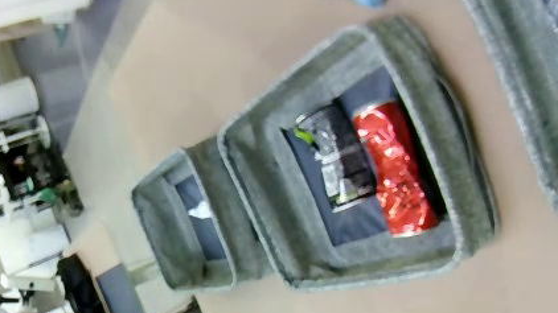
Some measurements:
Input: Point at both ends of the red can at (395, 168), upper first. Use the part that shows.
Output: (375, 103) and (412, 235)
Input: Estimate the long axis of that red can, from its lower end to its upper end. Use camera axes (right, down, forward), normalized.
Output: (-0.30, -0.95, -0.01)
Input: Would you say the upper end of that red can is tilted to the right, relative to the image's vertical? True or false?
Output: false
